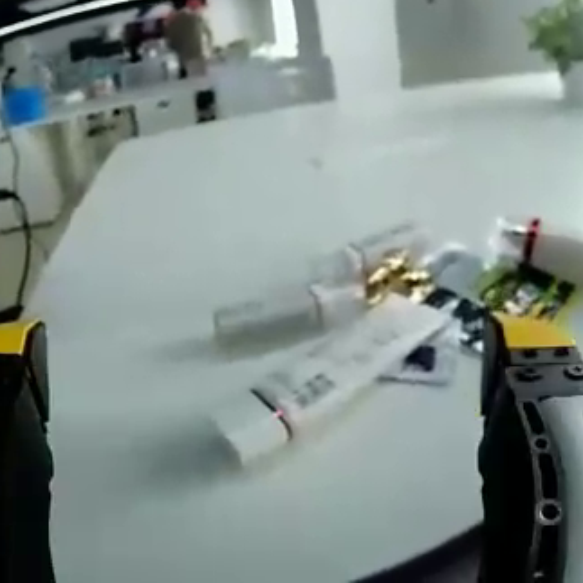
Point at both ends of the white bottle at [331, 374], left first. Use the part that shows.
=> [225, 439] and [429, 296]
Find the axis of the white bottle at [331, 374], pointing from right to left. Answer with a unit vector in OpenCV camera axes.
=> x=-0.76, y=0.40, z=-0.51
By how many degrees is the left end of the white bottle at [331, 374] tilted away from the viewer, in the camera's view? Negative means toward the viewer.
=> -32
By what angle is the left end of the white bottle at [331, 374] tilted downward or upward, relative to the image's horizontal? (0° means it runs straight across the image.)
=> downward by 35°
